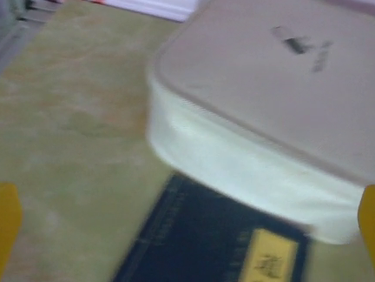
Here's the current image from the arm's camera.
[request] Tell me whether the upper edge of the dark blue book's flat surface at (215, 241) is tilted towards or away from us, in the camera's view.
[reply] Away from us.
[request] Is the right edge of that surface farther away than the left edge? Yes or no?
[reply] Yes.
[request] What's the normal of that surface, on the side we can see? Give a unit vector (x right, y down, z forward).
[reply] [0.08, -0.58, -0.81]
